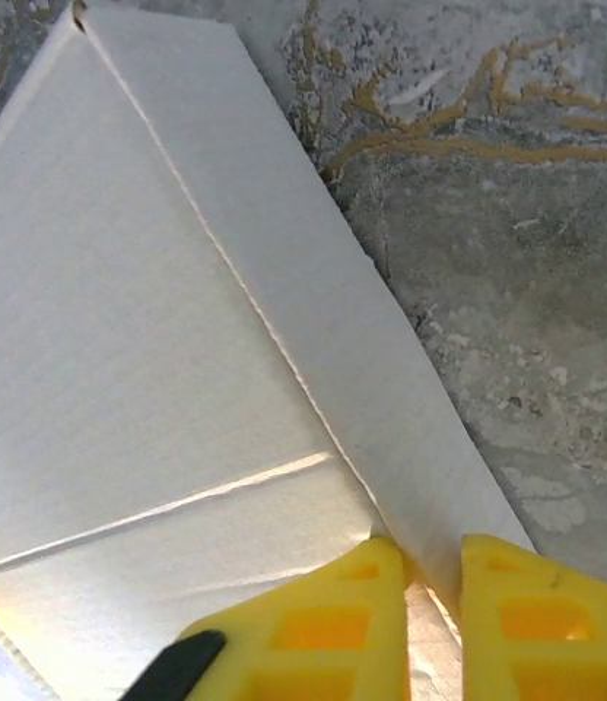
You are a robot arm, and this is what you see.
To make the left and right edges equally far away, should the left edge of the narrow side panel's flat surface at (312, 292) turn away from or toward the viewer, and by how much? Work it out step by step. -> Normal (right, down, forward): x=0.52, y=-0.24, z=-0.82
Result: turn it 34 deg away from the viewer
